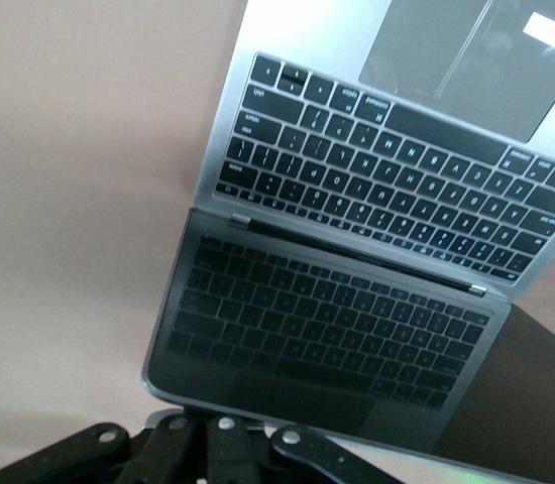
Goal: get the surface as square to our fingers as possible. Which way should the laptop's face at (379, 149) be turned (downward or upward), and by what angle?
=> Turn it 24 degrees upward.
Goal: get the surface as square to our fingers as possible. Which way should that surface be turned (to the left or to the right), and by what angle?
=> Turn it 1 degree to the right.
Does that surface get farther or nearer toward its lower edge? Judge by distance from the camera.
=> Farther.
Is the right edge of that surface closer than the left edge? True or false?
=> False.
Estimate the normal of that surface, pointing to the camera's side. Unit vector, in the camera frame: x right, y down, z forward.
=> [0.08, 0.47, -0.88]
